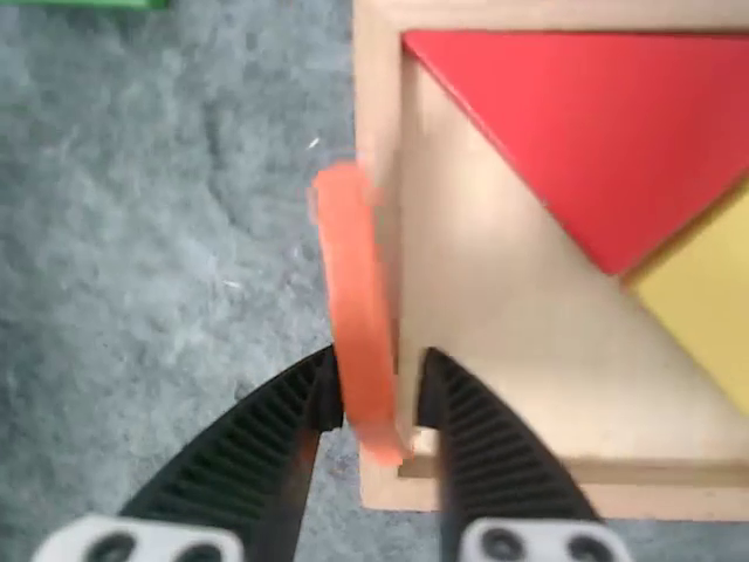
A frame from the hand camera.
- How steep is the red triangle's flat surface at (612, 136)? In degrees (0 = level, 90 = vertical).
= 4°
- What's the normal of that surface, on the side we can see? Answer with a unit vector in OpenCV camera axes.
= x=-0.08, y=0.31, z=-0.95
